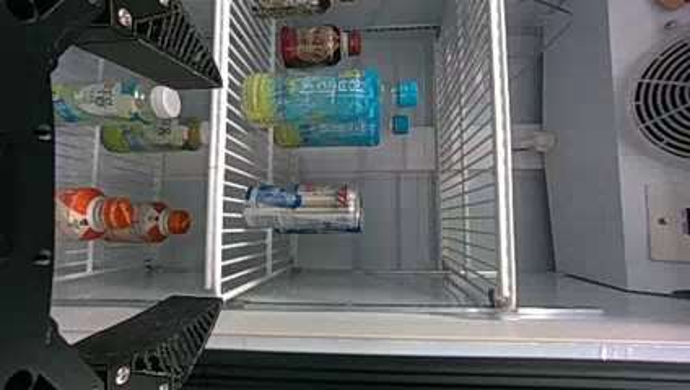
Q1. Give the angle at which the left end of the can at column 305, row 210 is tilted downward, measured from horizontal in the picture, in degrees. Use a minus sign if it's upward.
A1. -2

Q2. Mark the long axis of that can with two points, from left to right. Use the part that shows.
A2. column 245, row 208 and column 362, row 213

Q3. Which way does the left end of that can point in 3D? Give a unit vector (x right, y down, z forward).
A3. [-1.00, -0.04, 0.04]

